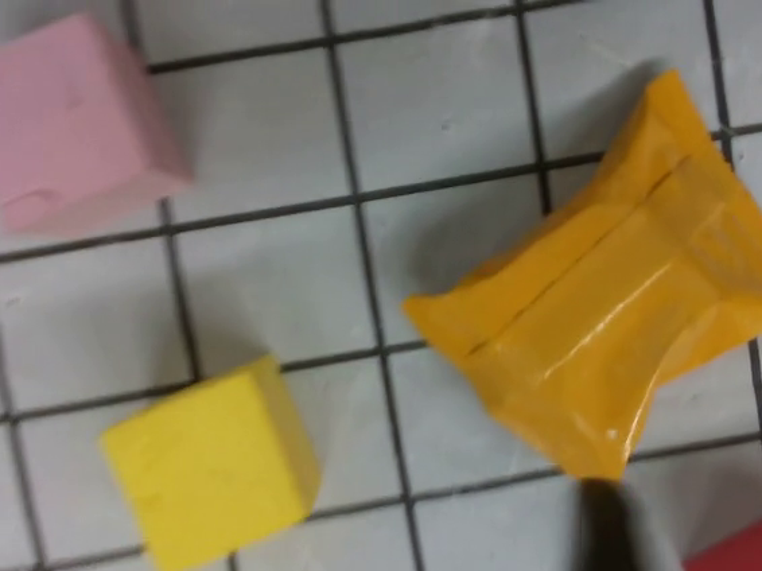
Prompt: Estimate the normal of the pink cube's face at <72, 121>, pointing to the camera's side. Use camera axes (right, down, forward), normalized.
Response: (-0.04, 0.00, -1.00)

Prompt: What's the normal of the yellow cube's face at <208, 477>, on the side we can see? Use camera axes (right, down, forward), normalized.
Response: (-0.03, 0.01, -1.00)

